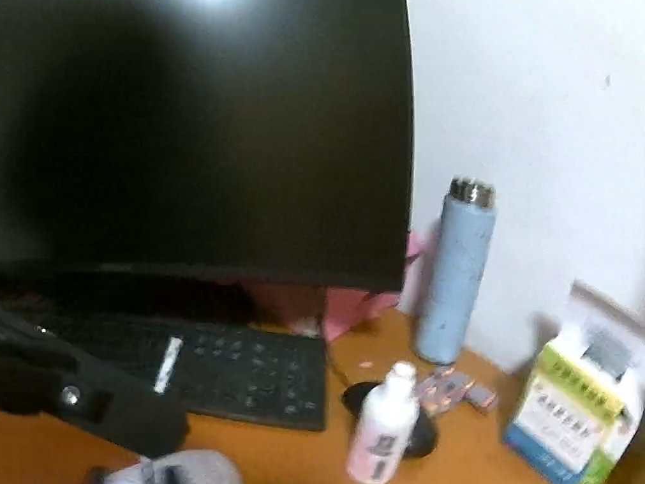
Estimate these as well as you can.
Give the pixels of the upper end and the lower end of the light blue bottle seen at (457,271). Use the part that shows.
(473,179) and (432,362)
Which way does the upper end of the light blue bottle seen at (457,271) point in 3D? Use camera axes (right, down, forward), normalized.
x=0.12, y=-0.94, z=-0.32
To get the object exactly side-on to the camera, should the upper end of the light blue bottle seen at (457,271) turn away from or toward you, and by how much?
turn it away from me by 19 degrees
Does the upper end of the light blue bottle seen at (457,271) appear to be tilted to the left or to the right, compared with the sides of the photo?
right
